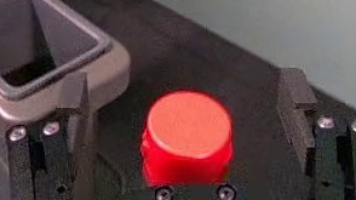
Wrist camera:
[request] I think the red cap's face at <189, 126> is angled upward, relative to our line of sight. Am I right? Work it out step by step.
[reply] Normal (right, down, forward): (0.08, -0.66, -0.75)
Result: Yes
